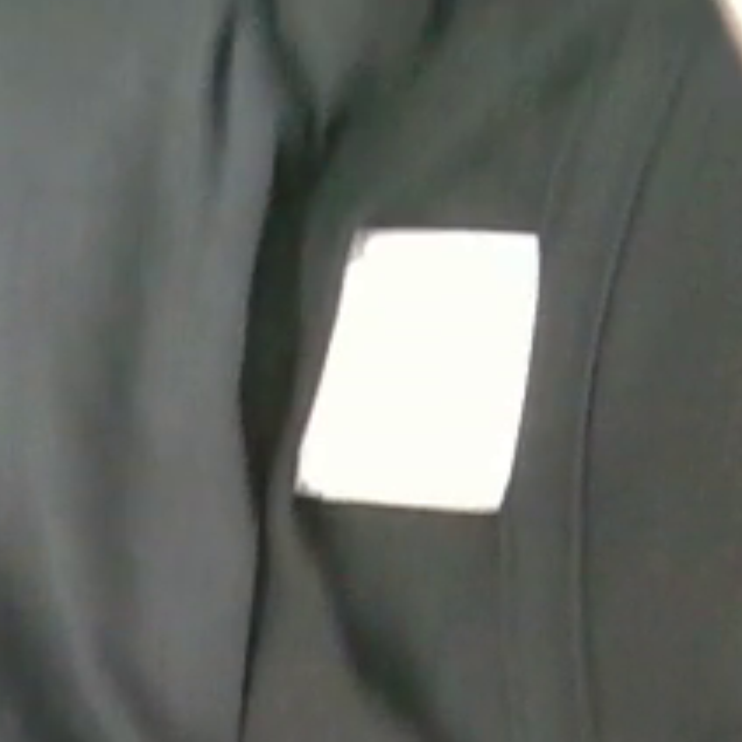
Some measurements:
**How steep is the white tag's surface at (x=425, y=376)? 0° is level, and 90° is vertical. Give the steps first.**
Normal (right, down, forward): (-0.28, -0.03, -0.96)
Up: (-0.29, -0.03, -0.96)
Result: 0°

